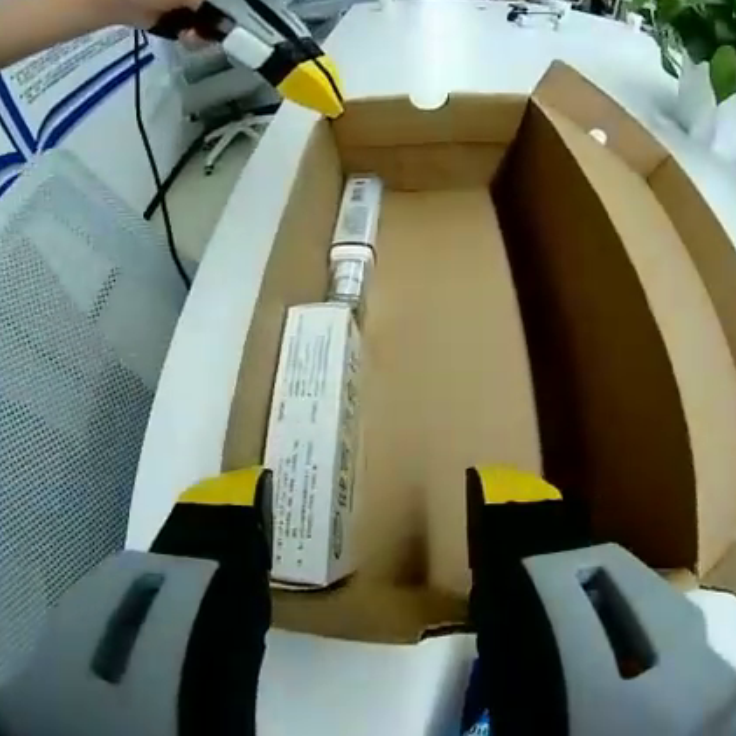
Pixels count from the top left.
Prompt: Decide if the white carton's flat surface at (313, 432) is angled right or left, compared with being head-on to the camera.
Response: left

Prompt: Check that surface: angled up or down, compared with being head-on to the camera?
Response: up

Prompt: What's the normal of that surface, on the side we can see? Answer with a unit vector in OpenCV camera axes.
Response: (-0.10, -0.43, -0.90)

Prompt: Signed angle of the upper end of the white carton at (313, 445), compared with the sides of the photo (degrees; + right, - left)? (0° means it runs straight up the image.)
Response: 1

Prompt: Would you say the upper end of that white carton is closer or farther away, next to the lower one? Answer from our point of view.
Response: farther away

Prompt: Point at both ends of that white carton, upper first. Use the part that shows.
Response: (319, 302) and (312, 586)

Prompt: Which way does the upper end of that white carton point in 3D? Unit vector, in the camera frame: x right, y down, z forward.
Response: (-0.02, -0.92, 0.40)

